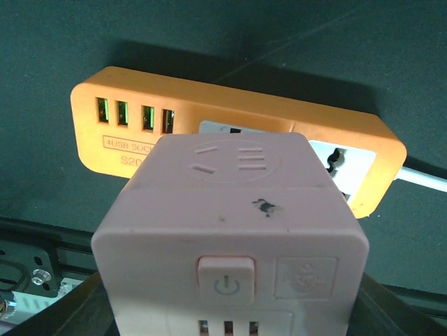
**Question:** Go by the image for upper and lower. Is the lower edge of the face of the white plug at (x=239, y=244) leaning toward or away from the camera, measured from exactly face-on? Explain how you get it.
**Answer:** Normal (right, down, forward): x=-0.01, y=0.40, z=-0.91
Result: away

